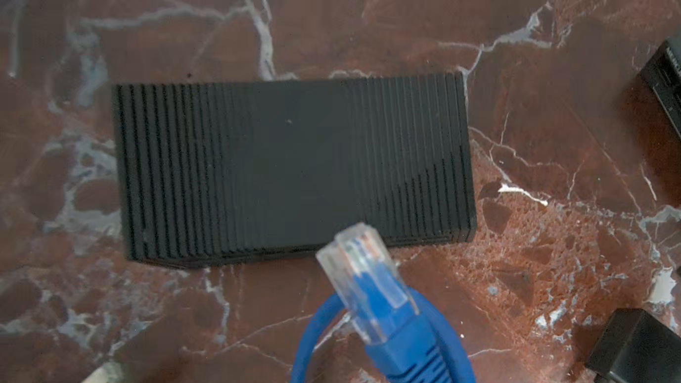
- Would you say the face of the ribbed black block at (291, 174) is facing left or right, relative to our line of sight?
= Left
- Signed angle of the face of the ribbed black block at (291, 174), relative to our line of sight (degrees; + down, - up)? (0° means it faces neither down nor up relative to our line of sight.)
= -20
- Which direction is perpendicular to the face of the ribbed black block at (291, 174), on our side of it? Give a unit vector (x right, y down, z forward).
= (-0.26, -0.29, -0.92)
